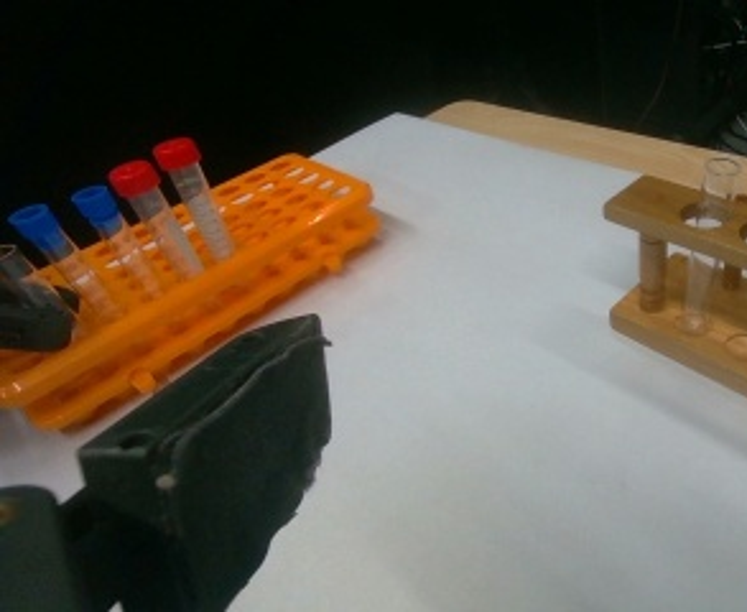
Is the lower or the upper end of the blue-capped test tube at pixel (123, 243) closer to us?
The upper end.
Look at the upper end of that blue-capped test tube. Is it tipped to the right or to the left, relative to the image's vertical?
Left.
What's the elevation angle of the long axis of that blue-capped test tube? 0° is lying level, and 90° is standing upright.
75°.
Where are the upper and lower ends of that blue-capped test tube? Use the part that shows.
(86, 188) and (156, 294)
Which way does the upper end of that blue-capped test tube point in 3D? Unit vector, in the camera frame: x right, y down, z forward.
(-0.14, -0.65, -0.75)
